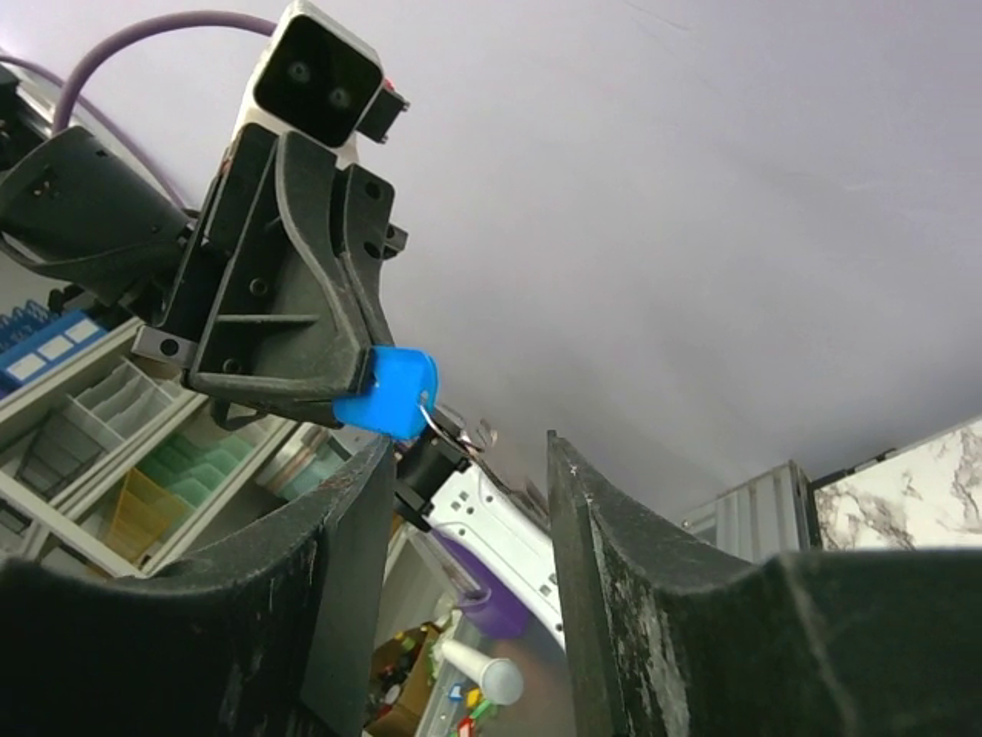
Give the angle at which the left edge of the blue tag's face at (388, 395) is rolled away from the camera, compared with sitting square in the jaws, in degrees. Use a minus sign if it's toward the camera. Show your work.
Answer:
Normal (right, down, forward): [-0.70, -0.26, -0.67]
Line between the fingertips: [1.00, -0.01, -0.01]
Result: 44
